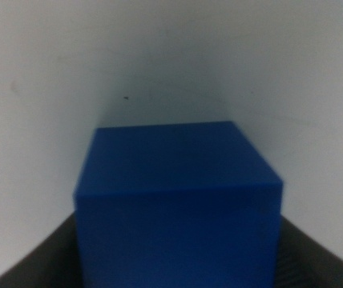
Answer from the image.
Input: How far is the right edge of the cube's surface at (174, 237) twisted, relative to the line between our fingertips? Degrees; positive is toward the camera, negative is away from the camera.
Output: -3
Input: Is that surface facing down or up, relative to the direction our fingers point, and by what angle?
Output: up by 3°
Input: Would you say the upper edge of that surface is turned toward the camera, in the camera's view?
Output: yes
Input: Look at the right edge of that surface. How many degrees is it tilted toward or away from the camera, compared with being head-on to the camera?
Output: away from the camera by 6°
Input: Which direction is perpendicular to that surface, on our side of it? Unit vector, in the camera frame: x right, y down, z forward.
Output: (0.09, 0.32, -0.94)
